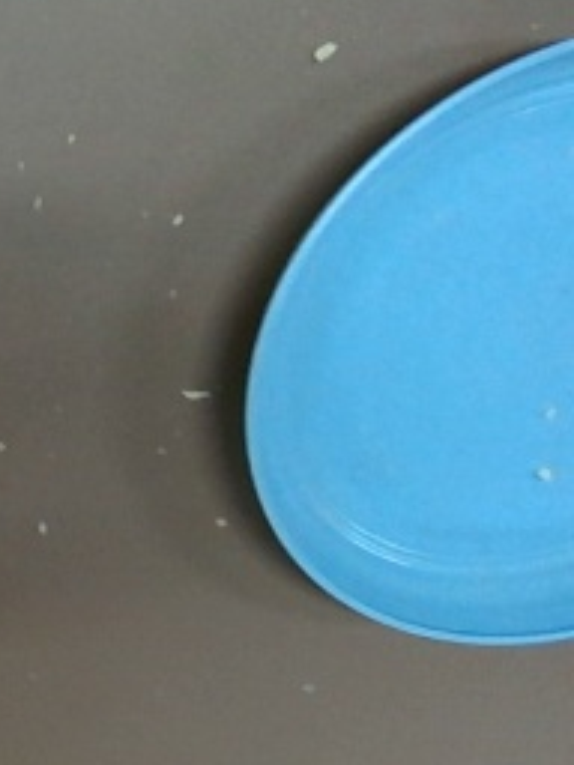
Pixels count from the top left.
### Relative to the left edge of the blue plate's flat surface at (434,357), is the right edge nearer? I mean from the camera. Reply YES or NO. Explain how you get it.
Normal (right, down, forward): [0.41, 0.28, -0.87]
Result: NO

